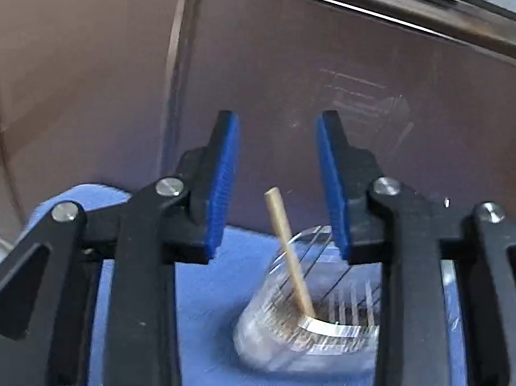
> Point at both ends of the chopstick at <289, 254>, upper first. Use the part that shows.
<270, 187> and <310, 319>
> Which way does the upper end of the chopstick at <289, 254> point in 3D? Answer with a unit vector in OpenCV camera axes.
(-0.24, -0.90, -0.36)
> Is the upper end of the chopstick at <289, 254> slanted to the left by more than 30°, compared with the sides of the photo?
No
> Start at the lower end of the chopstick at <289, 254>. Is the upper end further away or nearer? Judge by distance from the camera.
Nearer
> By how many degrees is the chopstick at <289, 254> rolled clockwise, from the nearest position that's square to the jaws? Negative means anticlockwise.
-15
